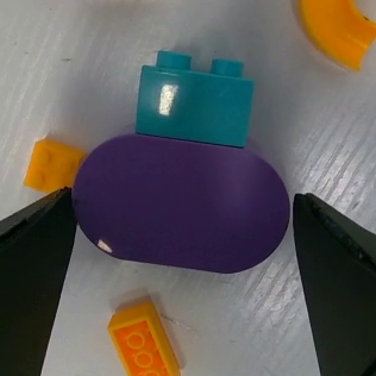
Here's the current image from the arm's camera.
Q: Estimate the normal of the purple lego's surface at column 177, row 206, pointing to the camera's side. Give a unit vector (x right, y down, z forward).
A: x=-0.06, y=0.27, z=-0.96
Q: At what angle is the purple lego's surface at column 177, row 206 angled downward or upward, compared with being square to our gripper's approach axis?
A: 40 deg up
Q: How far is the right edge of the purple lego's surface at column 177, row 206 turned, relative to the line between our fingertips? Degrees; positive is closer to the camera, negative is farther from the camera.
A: 1
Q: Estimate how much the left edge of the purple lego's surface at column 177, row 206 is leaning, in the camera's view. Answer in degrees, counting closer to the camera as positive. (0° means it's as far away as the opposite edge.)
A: -5
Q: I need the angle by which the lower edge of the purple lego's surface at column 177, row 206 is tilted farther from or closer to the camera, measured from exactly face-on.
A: 18 deg farther
